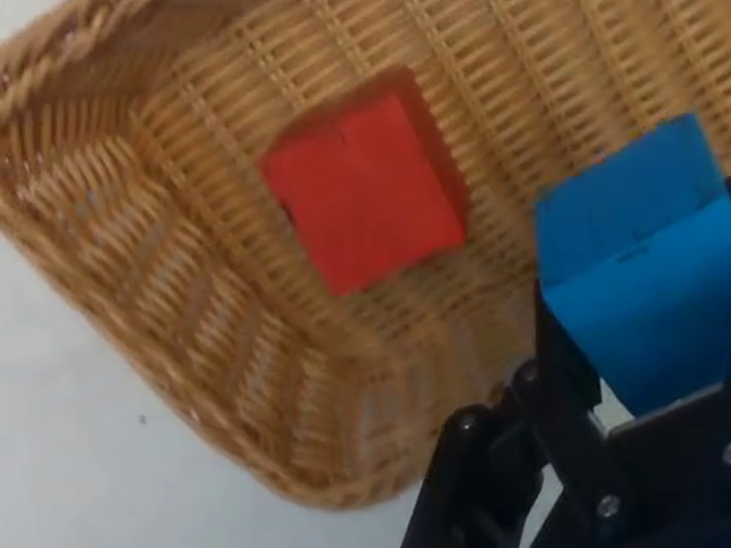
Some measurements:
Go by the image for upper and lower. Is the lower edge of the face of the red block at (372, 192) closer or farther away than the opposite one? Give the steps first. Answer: Normal (right, down, forward): x=-0.11, y=0.36, z=-0.93
Result: farther away
